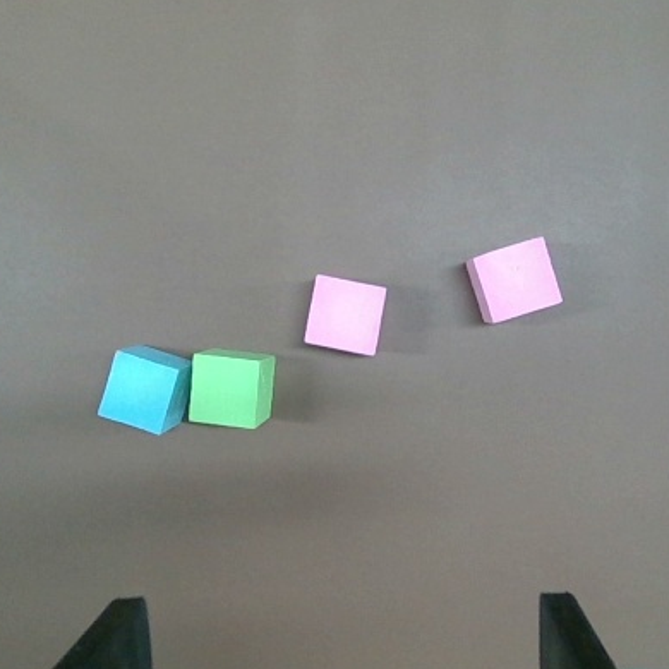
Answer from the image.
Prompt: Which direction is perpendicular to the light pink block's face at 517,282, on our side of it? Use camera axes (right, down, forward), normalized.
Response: (-0.11, 0.00, -0.99)

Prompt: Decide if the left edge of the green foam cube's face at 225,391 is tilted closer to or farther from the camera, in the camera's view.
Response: Farther from the camera.

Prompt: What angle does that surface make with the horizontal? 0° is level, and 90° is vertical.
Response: 3°.

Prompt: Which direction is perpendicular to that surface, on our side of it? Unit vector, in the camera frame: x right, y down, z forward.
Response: (-0.14, 0.04, -0.99)

